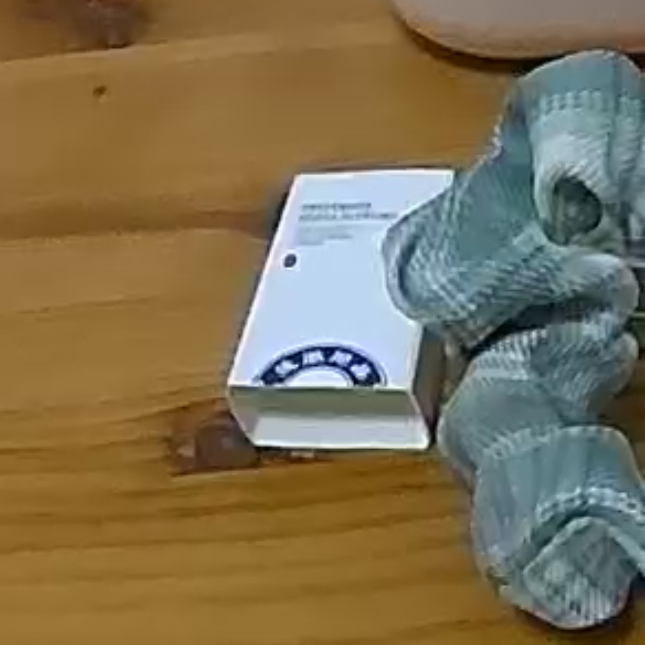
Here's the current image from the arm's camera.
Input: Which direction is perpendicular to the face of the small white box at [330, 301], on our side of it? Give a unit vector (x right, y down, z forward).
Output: [-0.18, -0.75, -0.64]
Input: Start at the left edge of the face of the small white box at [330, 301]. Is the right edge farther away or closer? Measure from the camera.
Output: closer
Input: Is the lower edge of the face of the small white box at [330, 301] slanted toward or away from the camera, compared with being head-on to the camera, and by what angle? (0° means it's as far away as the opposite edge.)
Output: toward the camera by 50°
